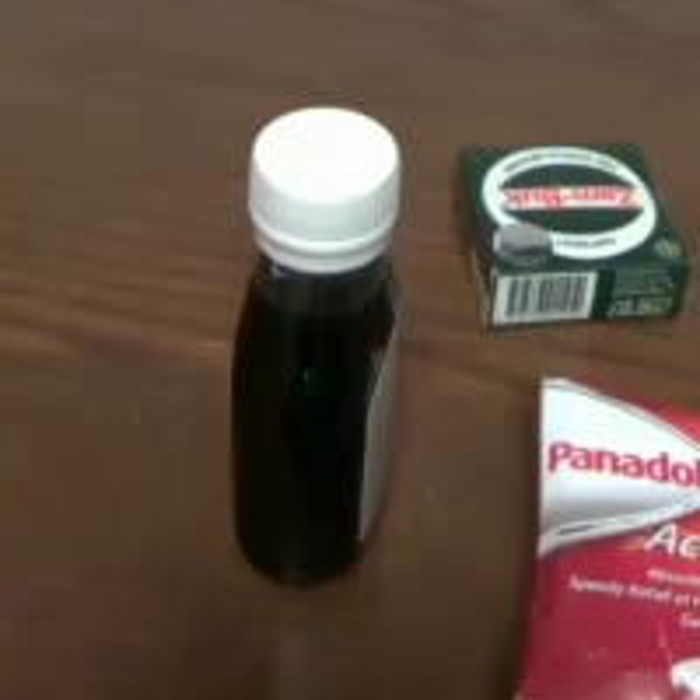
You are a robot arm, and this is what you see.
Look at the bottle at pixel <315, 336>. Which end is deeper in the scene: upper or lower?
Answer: Lower.
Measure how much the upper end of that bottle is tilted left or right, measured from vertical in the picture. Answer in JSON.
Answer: {"direction": "right", "degrees": 3}
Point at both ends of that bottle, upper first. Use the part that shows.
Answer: <328, 109> and <301, 582>
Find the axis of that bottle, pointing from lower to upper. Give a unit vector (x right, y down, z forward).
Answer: (0.05, -0.78, -0.62)
